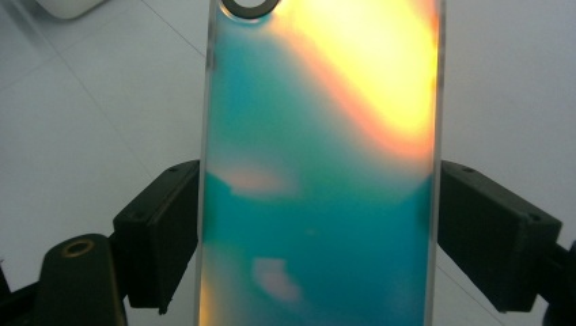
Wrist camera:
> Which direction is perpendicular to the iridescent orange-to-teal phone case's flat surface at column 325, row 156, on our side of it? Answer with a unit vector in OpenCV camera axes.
[-0.02, 0.02, -1.00]
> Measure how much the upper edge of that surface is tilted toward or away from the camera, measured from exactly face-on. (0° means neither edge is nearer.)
0°
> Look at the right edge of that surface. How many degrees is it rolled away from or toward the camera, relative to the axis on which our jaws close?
2° toward the camera
